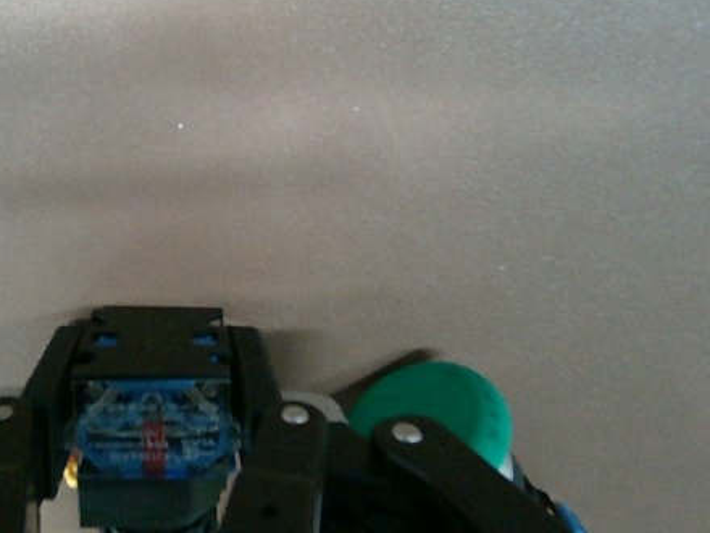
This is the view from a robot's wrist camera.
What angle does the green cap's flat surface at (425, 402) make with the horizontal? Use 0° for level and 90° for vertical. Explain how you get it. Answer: Normal (right, down, forward): x=-0.44, y=-0.62, z=-0.64
Up: x=0.15, y=0.43, z=-0.89
Result: 76°.
